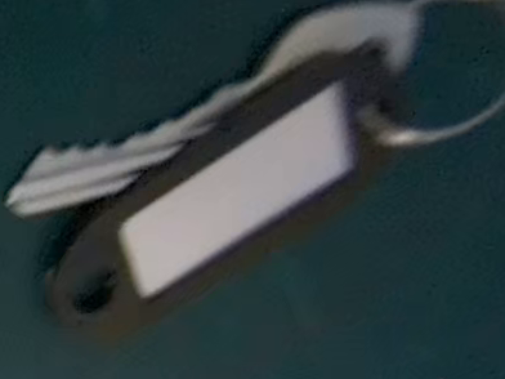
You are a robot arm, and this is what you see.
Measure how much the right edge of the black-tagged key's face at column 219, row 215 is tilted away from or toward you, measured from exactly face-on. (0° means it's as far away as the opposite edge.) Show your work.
Normal (right, down, forward): (0.64, 0.25, -0.73)
Result: Away from me by 40 degrees
